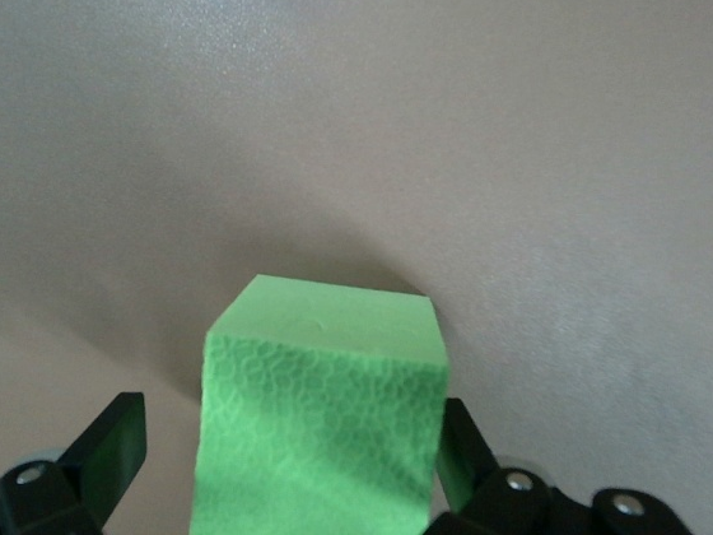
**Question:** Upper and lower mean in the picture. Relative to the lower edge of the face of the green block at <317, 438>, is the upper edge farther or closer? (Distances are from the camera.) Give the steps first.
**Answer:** Normal (right, down, forward): (0.02, 0.19, -0.98)
Result: Closer.

